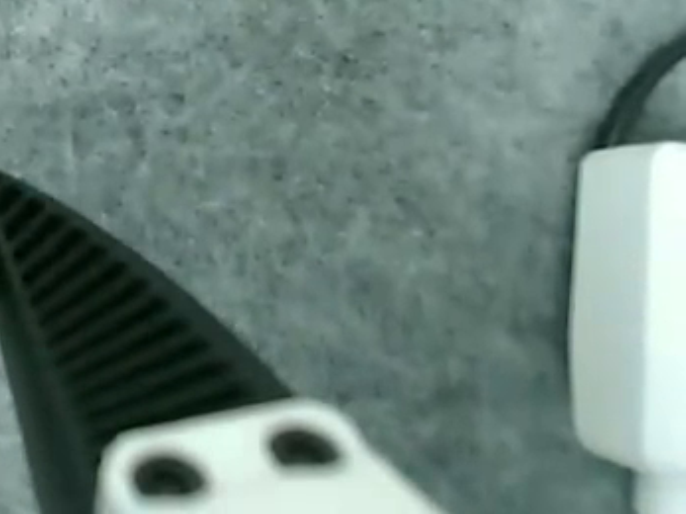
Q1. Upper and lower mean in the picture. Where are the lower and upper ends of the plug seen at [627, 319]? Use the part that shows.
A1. [623, 509] and [627, 140]

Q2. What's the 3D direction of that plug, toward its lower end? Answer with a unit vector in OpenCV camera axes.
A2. [-0.10, 0.99, -0.07]

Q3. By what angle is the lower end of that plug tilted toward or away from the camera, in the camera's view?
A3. 3° toward.

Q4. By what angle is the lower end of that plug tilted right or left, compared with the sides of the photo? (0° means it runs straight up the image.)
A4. 1° left.

